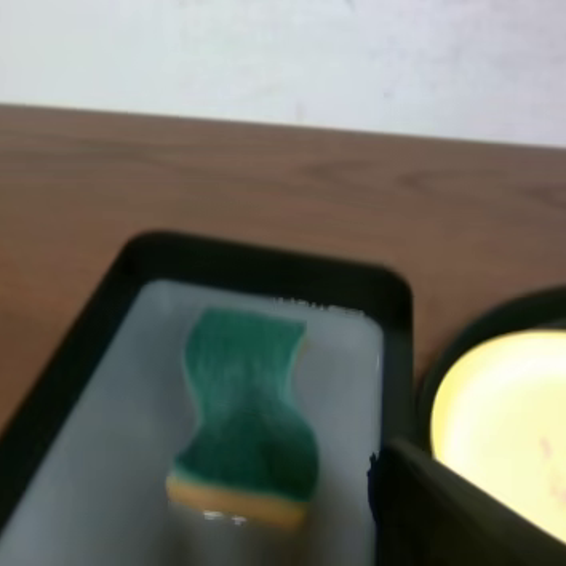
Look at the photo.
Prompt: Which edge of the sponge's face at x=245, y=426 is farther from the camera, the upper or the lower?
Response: upper

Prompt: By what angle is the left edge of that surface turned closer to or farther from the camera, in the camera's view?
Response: 1° closer

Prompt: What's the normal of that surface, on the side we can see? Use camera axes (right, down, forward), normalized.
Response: (0.06, -0.73, -0.68)

